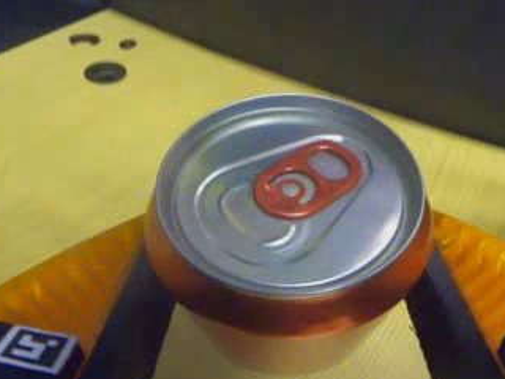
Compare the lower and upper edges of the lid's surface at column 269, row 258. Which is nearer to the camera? lower
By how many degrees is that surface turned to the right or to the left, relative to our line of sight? left by 2 degrees
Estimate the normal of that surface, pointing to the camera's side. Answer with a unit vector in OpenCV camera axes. x=-0.06, y=-0.36, z=-0.93
